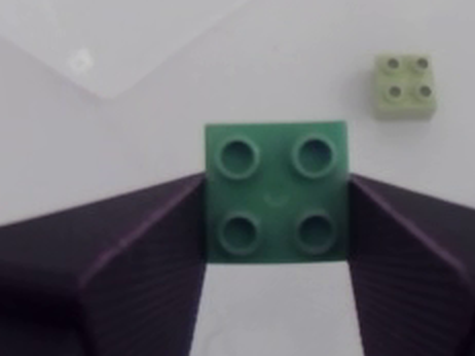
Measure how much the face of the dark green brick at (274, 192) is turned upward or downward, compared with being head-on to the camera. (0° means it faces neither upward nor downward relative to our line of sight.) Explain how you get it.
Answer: Normal (right, down, forward): x=-0.07, y=-0.06, z=-1.00
Result: 2° upward
